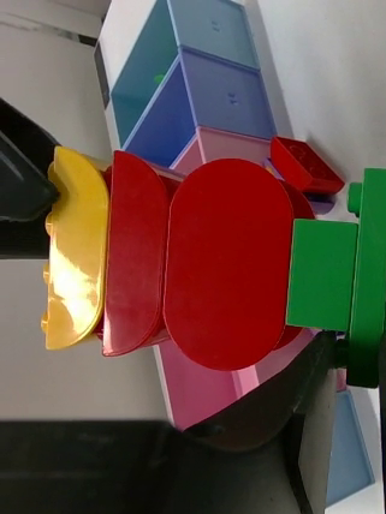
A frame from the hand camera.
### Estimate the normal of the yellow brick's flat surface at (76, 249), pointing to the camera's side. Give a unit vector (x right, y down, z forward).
[-0.51, -0.01, -0.86]

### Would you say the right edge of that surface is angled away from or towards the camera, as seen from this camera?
Towards the camera.

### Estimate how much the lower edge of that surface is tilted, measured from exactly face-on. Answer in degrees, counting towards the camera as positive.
1

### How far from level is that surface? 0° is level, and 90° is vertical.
34°.

